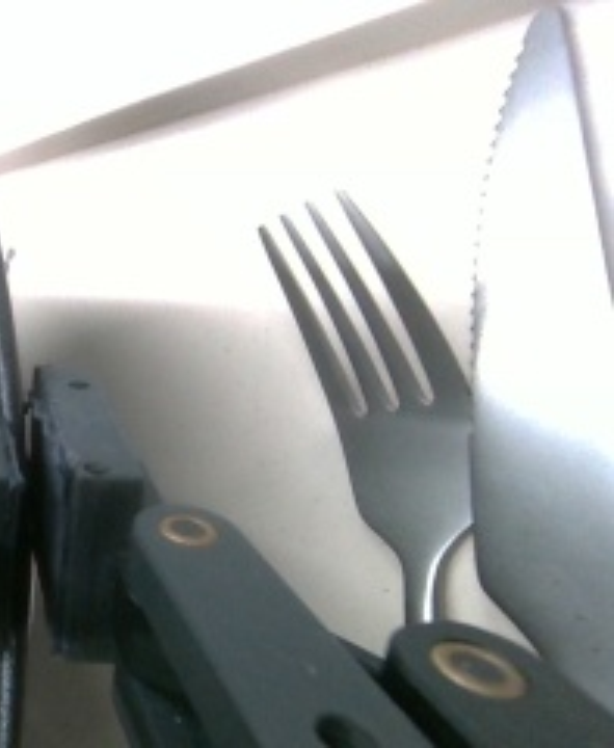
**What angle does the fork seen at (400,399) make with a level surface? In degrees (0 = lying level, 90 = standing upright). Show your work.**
Ends: lower (429,623); upper (371,187)
Axis, upper to lower (right, down, forward): [0.08, 0.95, -0.31]
Up: [-0.59, -0.20, -0.78]
Result: 0 degrees.

